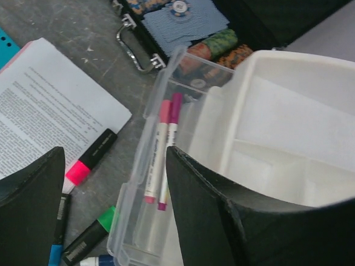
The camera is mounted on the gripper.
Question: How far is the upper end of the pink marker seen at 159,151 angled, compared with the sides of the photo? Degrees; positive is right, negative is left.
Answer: 9

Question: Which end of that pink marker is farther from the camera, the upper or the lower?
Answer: upper

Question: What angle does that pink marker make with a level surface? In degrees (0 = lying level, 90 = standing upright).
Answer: 0°

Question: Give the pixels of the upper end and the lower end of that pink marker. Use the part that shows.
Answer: 167,100 and 150,203

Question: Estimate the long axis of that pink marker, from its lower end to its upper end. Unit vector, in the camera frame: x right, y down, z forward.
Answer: [0.14, -0.95, 0.28]

